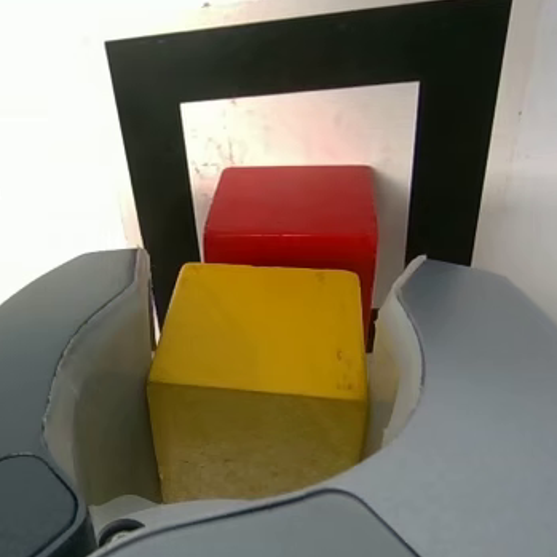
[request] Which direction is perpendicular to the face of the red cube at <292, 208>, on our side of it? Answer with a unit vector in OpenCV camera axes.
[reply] (0.01, -0.85, -0.53)
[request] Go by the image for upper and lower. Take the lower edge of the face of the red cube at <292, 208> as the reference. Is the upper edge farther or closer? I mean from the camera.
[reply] Farther.
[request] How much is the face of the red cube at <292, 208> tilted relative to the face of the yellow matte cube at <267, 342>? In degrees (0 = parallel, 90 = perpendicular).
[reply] 6 degrees.
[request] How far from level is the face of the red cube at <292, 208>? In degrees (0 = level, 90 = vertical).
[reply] 89 degrees.
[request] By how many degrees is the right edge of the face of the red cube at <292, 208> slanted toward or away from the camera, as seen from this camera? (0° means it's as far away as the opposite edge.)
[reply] 1 degree away from the camera.
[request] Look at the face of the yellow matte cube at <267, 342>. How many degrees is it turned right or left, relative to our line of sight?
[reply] 0 degrees.
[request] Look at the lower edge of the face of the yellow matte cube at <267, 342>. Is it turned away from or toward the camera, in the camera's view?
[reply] Toward the camera.
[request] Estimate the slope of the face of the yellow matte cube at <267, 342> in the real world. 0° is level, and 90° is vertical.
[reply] 85 degrees.
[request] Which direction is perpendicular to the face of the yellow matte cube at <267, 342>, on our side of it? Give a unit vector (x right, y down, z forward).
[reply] (0.01, -0.78, -0.62)
